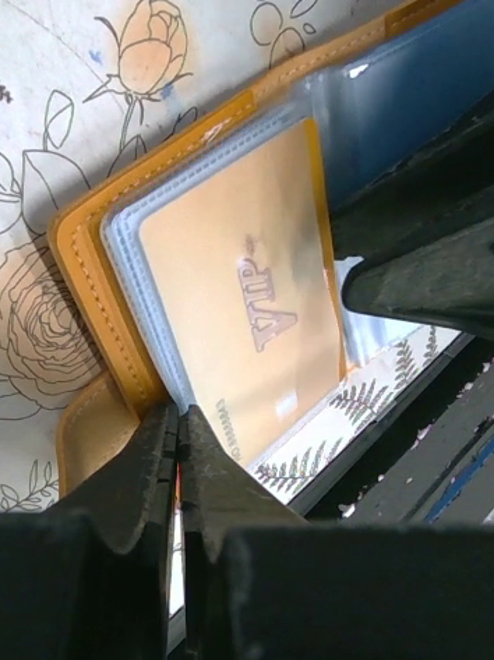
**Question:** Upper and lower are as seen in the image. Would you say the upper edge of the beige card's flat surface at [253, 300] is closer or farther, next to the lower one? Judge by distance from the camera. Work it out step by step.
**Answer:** Normal (right, down, forward): [0.70, 0.32, -0.64]
Result: closer

